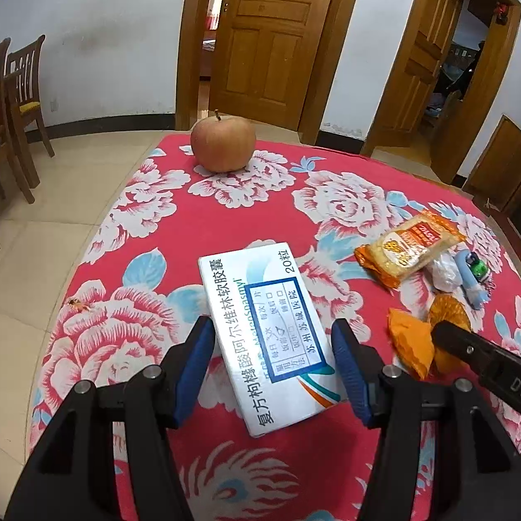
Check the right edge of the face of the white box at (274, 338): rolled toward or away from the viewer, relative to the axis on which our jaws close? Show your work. Normal (right, down, forward): x=0.17, y=-0.47, z=-0.87
Line between the fingertips: x=1.00, y=0.01, z=-0.05
Result: Away from the viewer
